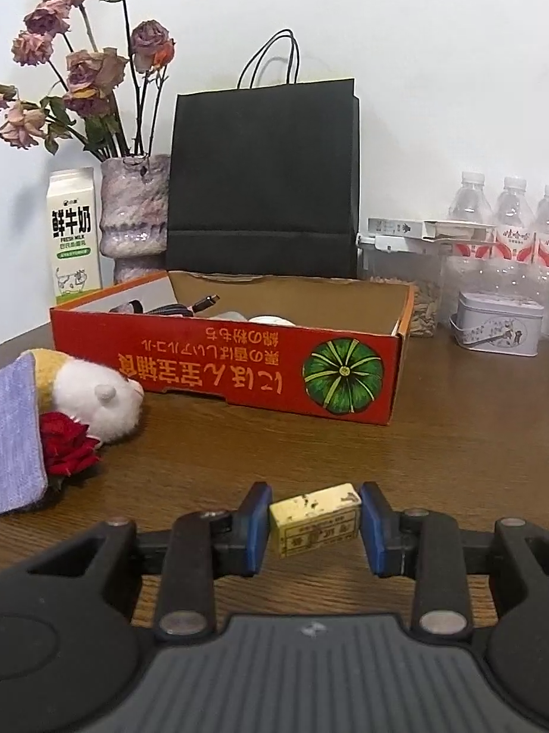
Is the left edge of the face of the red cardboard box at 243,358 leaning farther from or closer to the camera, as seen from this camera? Farther.
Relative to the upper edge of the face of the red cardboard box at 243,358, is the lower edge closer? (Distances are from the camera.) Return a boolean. False
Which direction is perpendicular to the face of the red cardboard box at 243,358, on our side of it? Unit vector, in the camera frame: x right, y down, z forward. [-0.32, 0.36, -0.87]
